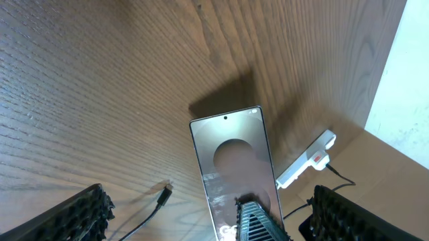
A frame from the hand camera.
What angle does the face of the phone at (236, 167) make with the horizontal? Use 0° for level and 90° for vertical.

44°

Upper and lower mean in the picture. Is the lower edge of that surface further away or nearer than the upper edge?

further away

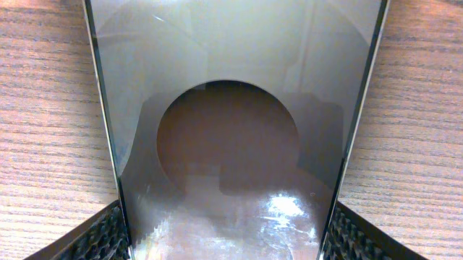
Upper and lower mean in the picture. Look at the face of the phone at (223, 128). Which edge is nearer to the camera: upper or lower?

the upper edge

